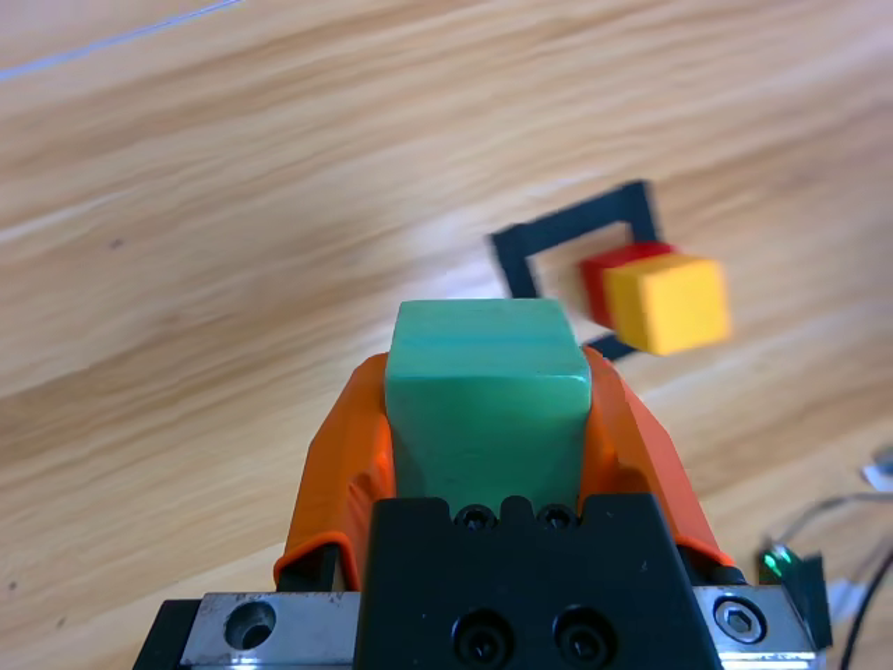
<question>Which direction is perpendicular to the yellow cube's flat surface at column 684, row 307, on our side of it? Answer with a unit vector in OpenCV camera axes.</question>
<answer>[0.16, 0.19, -0.97]</answer>
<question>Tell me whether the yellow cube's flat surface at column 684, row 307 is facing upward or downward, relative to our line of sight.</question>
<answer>downward</answer>
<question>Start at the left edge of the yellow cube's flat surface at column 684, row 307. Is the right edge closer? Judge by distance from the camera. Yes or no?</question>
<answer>no</answer>
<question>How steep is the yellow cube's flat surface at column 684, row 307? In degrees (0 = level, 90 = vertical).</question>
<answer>0 deg</answer>
